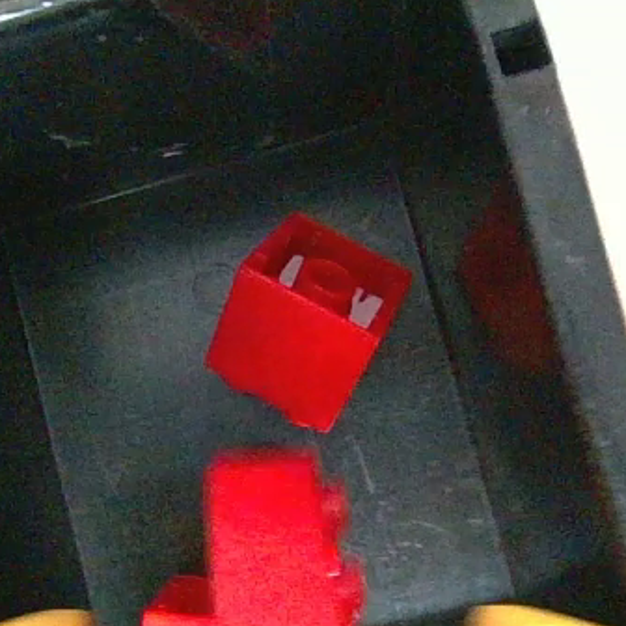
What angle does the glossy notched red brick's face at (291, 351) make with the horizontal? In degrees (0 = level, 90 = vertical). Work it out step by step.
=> Normal (right, down, forward): x=-0.35, y=0.35, z=-0.87
Up: x=-0.04, y=-0.13, z=-0.99
Result: 34°
